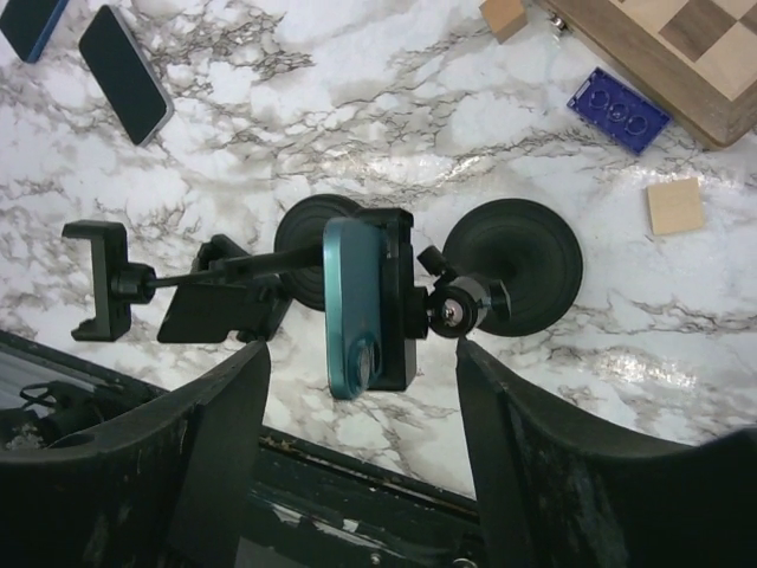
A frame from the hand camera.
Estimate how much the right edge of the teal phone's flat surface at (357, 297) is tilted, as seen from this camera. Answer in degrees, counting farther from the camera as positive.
68

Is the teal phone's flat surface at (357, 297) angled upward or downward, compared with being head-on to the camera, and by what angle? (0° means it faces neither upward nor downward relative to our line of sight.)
4 degrees up

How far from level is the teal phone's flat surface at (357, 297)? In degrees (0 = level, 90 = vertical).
85 degrees

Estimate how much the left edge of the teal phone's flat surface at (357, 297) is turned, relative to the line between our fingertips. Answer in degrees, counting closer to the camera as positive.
71

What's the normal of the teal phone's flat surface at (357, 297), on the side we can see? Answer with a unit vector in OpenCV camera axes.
(0.94, -0.03, -0.33)

